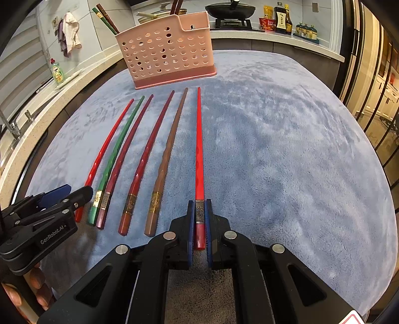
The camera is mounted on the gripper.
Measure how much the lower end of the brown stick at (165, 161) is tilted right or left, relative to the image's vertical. Left by 14 degrees
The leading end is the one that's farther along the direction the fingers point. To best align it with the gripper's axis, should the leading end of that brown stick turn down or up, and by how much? Turn it down by 40 degrees
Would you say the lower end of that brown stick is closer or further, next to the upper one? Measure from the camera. Closer
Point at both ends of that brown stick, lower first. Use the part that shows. (149, 236) and (187, 87)
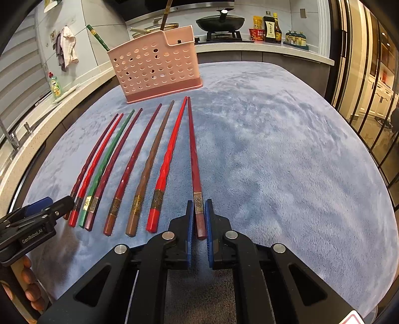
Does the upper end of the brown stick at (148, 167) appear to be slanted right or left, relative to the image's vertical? Right
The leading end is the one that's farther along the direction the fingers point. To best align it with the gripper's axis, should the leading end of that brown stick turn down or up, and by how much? Turn it down by 34 degrees
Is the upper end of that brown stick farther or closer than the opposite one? Farther
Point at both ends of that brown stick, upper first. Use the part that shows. (173, 100) and (130, 236)
